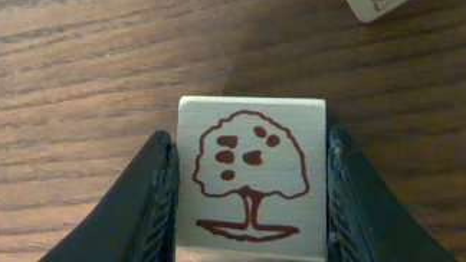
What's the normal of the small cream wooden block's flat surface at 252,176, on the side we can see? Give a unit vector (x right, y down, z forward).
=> (-0.13, -0.01, -0.99)
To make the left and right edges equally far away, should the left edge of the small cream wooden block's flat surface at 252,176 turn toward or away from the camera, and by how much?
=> turn it toward the camera by 5°
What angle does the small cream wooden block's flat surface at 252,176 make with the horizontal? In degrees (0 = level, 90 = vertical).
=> 13°
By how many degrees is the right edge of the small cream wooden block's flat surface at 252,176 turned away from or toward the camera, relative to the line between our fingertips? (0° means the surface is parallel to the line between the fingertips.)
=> toward by 6°
